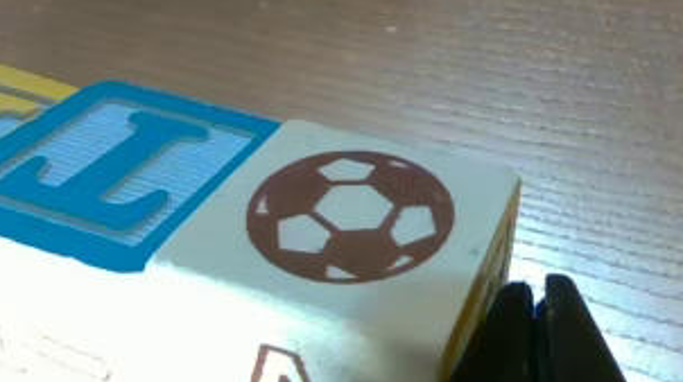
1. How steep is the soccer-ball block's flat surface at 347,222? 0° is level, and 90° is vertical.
66 deg
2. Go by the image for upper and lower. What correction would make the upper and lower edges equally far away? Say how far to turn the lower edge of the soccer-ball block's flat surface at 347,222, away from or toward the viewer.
Turn it away from the viewer by 49 deg
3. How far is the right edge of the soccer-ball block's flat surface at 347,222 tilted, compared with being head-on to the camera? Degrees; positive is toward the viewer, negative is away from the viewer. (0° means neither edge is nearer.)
1
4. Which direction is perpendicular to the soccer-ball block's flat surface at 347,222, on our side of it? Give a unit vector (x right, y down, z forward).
(-0.01, -0.78, -0.62)
